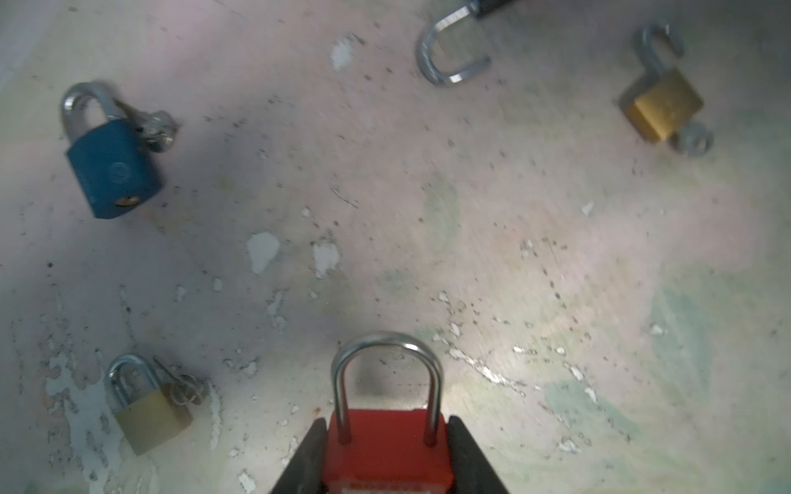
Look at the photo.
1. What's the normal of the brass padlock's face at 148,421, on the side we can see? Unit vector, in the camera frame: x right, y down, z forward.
x=-0.04, y=-0.01, z=-1.00
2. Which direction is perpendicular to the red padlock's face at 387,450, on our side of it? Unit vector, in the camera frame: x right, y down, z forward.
x=0.00, y=-0.93, z=-0.37
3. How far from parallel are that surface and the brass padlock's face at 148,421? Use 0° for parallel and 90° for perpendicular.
68 degrees.
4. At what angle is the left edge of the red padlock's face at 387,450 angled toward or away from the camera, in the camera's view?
1 degree away.
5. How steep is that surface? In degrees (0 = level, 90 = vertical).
69 degrees.
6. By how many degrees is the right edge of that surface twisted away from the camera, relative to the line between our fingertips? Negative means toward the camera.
-1
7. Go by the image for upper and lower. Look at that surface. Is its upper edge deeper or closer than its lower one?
Deeper.
